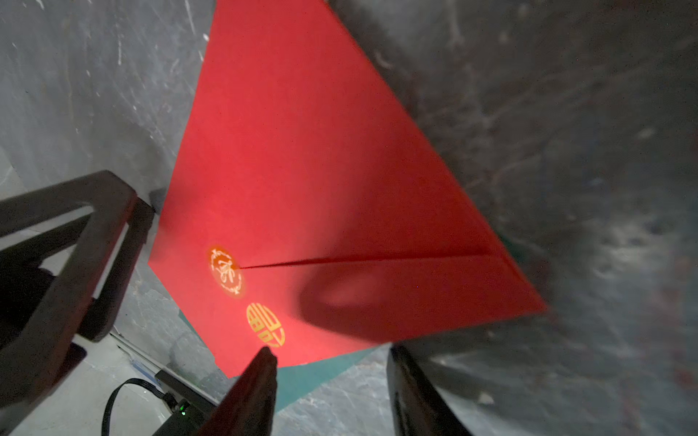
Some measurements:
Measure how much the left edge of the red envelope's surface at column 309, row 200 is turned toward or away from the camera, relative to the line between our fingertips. 28 degrees away from the camera.
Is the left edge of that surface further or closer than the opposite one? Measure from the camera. Further.
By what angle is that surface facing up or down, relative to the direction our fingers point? 2 degrees down.
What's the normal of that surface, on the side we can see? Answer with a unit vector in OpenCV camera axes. (-0.44, 0.41, -0.80)
